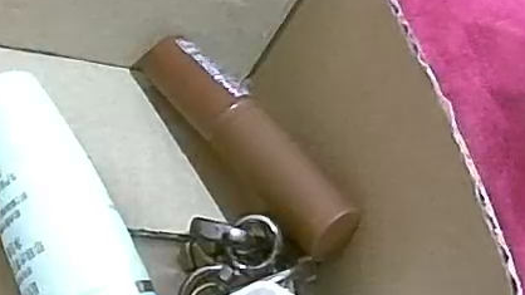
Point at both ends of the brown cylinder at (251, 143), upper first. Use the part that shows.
(155, 43) and (341, 249)
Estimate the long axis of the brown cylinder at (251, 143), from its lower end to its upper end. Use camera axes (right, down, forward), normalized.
[-0.61, -0.64, 0.46]
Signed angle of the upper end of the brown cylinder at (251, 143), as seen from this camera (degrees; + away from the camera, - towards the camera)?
29
